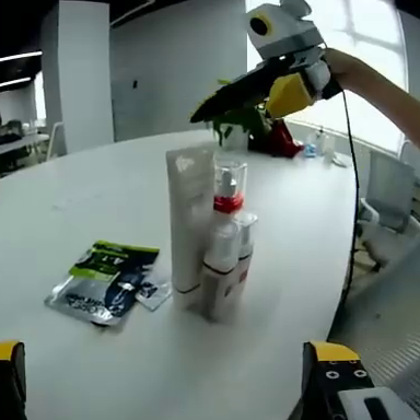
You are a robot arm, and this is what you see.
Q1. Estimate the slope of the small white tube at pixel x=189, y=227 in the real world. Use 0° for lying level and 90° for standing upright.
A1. 86 degrees

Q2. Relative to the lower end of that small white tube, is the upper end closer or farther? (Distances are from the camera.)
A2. Closer

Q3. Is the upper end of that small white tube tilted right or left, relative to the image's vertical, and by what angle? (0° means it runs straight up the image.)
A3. Right by 3 degrees

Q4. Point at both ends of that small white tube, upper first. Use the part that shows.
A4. x=192, y=146 and x=185, y=308

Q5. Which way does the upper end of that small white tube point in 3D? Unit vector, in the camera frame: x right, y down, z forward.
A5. x=0.08, y=-0.92, z=-0.38

